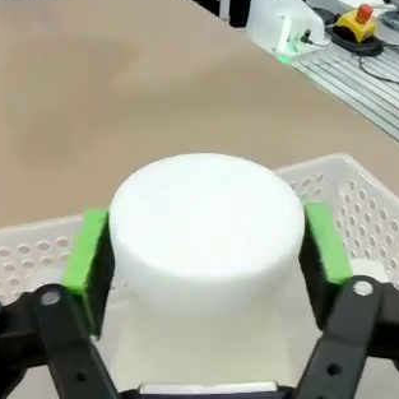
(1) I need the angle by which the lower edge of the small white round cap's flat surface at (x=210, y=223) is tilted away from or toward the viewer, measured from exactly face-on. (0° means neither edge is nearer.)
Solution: Toward by 51 deg
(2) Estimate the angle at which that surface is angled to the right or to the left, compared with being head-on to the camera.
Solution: Left by 1 deg
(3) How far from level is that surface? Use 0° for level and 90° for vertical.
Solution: 5 deg
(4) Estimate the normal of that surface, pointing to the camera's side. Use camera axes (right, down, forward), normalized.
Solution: (-0.02, -0.81, -0.58)
